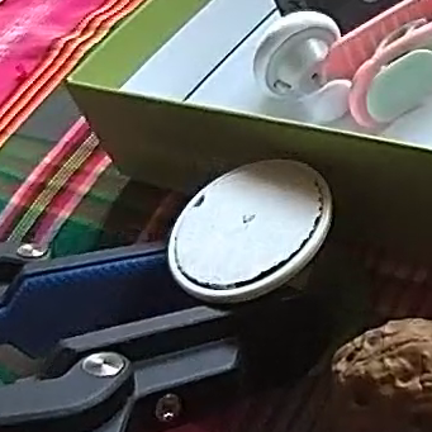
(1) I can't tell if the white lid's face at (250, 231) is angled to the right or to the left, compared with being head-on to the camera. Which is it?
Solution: Left
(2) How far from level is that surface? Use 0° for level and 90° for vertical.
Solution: 1 degree
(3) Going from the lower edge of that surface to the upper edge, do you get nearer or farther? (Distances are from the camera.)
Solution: Farther
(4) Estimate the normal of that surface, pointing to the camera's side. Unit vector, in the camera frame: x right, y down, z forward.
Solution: (-0.44, -0.66, -0.61)
